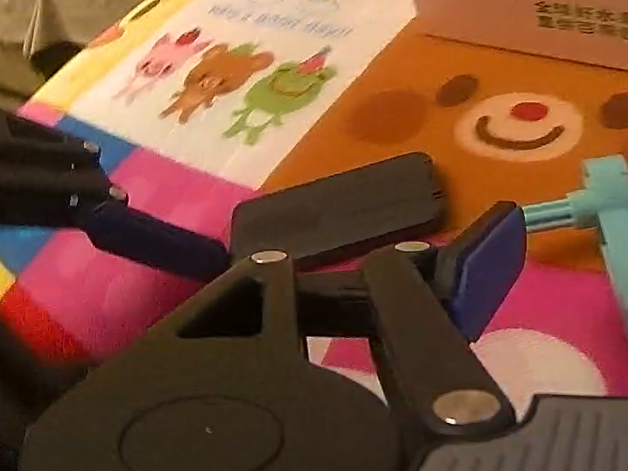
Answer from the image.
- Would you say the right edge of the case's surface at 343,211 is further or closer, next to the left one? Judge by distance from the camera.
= closer
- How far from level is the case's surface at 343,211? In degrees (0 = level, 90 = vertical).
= 2°
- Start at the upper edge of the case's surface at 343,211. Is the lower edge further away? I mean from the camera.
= no
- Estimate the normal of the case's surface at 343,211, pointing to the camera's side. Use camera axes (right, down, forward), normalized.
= x=-0.37, y=-0.65, z=-0.66
